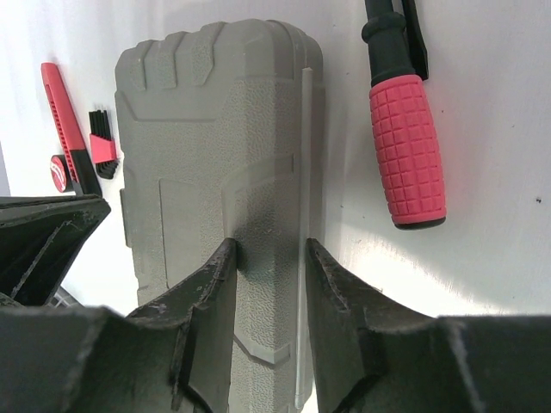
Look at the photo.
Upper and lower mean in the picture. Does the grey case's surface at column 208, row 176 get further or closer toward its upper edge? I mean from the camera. Closer.
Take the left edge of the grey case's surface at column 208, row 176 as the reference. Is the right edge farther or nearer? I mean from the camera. Nearer.
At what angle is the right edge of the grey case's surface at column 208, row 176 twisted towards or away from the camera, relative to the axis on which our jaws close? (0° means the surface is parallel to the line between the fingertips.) Towards by 37°.
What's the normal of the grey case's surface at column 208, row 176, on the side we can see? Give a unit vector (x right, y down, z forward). [-0.60, 0.22, -0.77]
